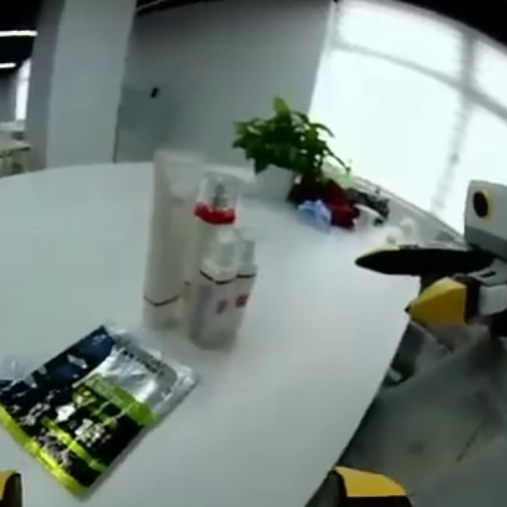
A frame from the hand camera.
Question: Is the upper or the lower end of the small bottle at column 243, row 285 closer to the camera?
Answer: The upper end.

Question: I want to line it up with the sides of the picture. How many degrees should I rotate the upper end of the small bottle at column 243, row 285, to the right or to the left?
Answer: Turn it 10 deg to the left.

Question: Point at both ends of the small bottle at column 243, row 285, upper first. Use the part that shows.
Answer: column 251, row 232 and column 232, row 338

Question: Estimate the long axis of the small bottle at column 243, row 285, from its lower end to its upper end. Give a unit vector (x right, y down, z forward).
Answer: [0.17, -0.92, -0.35]

